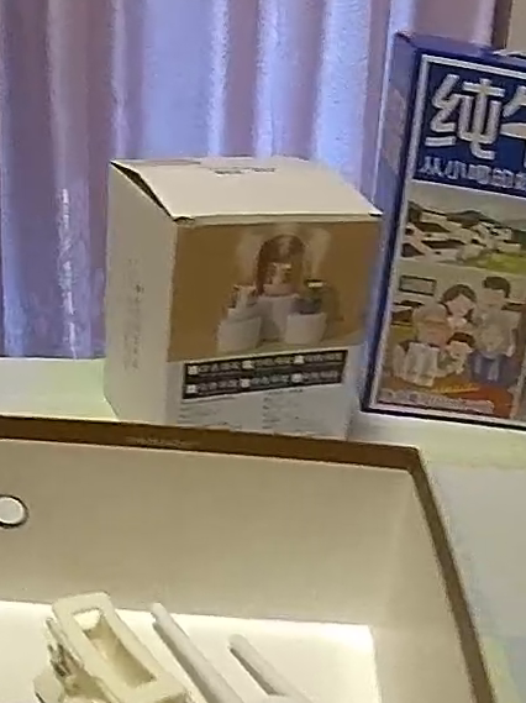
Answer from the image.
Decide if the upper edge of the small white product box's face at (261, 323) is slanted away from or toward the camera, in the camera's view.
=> Toward
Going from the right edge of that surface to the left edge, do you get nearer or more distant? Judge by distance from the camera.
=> Nearer
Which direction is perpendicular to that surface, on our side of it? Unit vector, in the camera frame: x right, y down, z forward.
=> (0.38, 0.45, -0.81)
